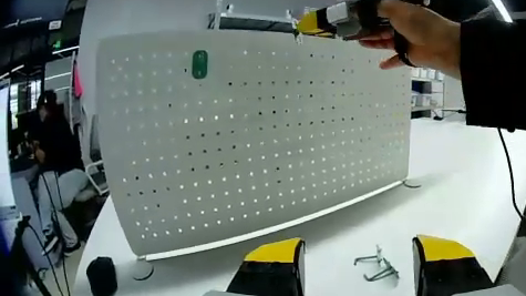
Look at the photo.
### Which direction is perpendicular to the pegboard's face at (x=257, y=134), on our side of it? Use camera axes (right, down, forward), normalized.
(0.32, 0.19, -0.93)

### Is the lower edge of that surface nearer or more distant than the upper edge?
More distant

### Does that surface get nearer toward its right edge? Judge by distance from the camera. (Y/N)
N

